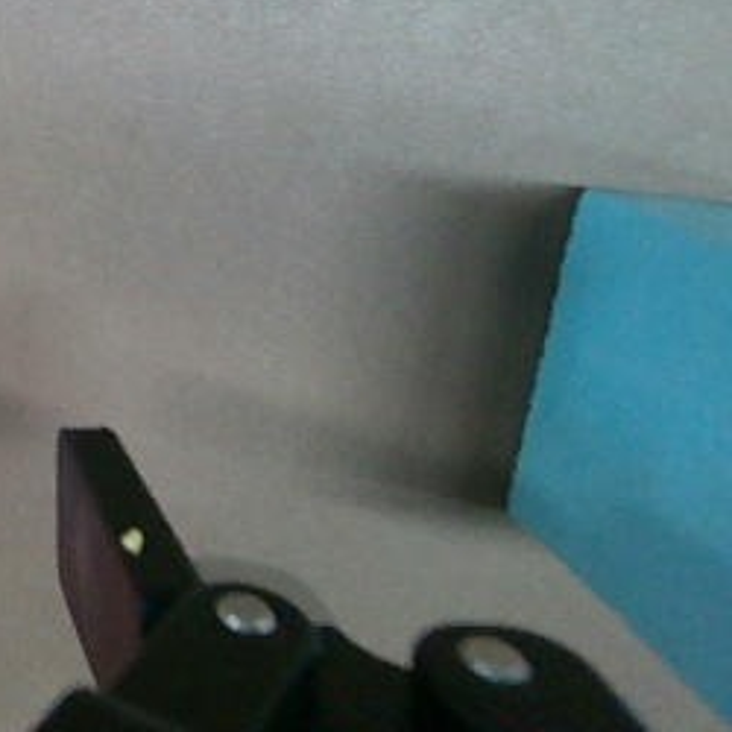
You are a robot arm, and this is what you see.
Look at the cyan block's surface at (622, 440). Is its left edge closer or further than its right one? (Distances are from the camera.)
Further.

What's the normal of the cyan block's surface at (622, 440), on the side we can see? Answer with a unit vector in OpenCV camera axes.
x=-0.87, y=-0.03, z=-0.50

